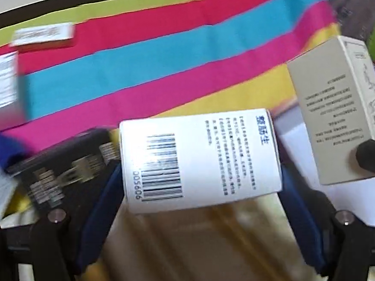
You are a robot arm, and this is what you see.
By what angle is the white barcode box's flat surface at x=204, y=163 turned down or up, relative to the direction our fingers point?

Up by 36°.

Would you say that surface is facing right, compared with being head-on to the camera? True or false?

True.

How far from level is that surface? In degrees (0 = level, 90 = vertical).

16°.

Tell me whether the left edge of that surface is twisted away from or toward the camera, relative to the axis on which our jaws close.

Toward the camera.

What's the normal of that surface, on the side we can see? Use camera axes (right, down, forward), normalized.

(0.14, -0.19, -0.97)

